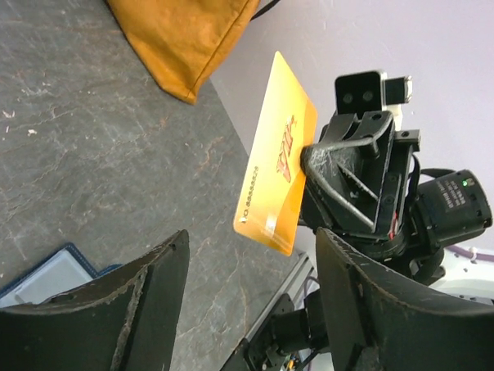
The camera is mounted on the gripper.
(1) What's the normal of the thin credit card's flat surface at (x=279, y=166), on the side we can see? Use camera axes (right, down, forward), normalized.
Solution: [0.81, 0.01, -0.59]
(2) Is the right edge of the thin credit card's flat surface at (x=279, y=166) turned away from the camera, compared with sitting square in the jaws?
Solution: yes
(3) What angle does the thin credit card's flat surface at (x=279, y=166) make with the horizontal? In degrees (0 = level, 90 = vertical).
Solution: 27 degrees
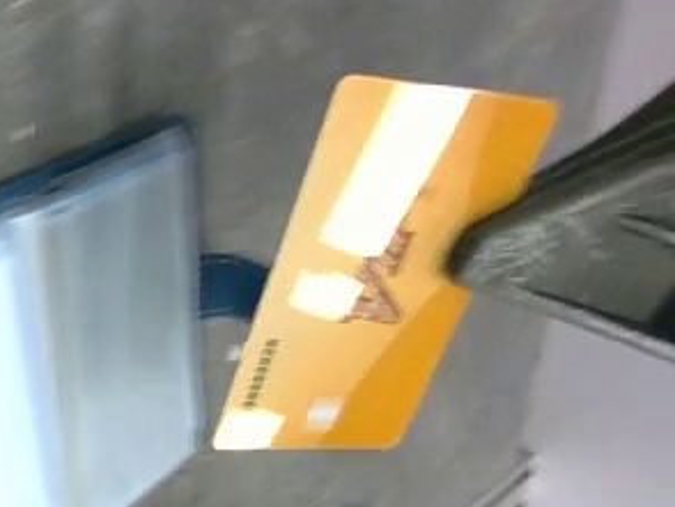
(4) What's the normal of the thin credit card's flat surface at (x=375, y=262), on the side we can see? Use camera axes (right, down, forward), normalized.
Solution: [0.52, 0.40, -0.75]
